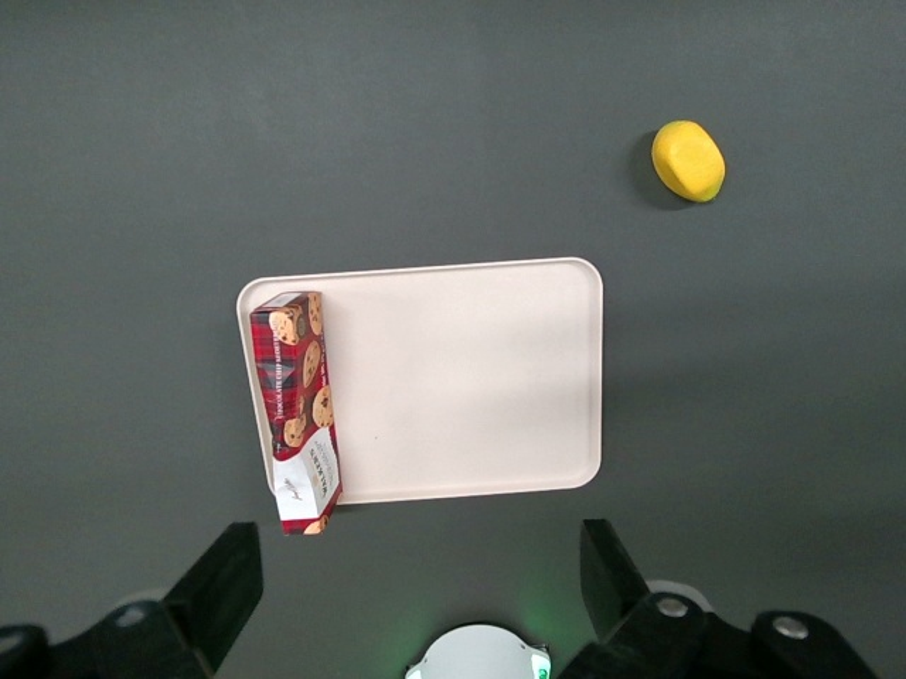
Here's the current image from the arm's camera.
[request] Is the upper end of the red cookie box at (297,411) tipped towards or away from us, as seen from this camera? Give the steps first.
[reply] Ends: upper (280,293); lower (316,533)
Axis, lower to upper (right, down, forward): [-0.04, -0.95, -0.32]
Result: towards
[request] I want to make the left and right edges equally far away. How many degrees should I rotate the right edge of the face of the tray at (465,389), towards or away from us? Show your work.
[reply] Normal (right, down, forward): [0.01, 0.27, -0.96]
Result: turn it towards us by 2°
